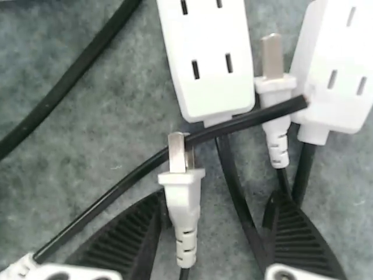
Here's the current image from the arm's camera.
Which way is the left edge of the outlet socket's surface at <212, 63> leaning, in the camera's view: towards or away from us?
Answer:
towards
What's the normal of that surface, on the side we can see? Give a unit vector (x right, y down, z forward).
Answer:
[0.08, 0.21, -0.97]
